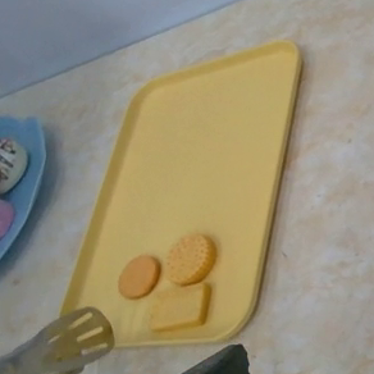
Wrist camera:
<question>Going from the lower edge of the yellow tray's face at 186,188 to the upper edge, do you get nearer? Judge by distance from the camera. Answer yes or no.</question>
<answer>no</answer>
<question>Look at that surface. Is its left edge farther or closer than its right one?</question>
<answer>farther</answer>
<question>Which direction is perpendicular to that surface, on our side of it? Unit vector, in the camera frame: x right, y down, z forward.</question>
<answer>x=-0.65, y=-0.50, z=-0.58</answer>
